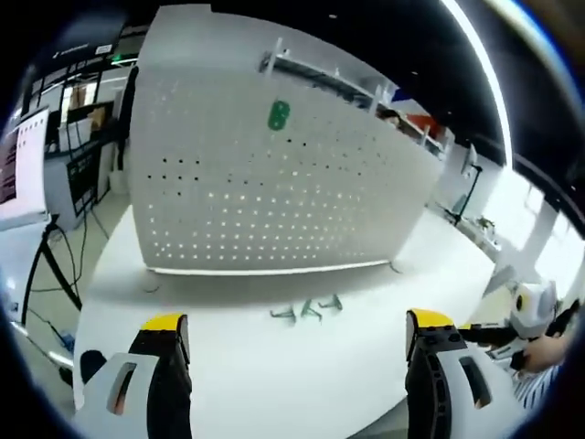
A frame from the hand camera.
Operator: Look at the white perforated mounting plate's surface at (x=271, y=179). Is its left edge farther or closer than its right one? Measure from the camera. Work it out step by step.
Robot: Normal (right, down, forward): x=0.32, y=0.54, z=-0.78
Result: Closer.
